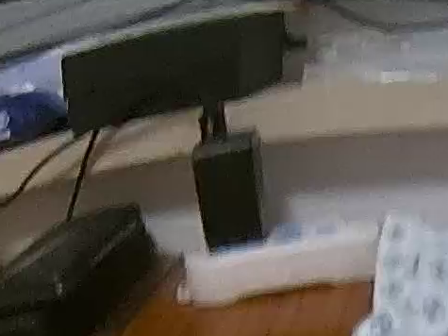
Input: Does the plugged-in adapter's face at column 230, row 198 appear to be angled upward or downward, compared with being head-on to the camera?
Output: downward
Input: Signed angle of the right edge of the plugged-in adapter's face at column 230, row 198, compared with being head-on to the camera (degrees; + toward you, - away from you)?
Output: 6
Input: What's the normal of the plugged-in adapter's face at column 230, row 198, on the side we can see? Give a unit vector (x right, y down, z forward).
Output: (-0.11, 0.23, -0.97)
